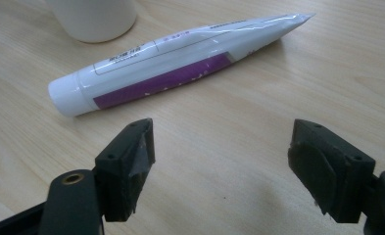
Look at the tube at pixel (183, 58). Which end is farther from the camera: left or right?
Right.
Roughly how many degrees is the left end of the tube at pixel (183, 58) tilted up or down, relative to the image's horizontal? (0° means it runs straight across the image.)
Down by 19 degrees.
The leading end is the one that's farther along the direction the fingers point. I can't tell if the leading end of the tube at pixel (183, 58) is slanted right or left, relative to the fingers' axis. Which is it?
Right.
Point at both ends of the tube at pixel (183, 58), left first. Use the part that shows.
(54, 103) and (312, 14)
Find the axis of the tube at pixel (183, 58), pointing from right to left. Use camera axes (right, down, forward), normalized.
x=-0.92, y=0.36, z=-0.11
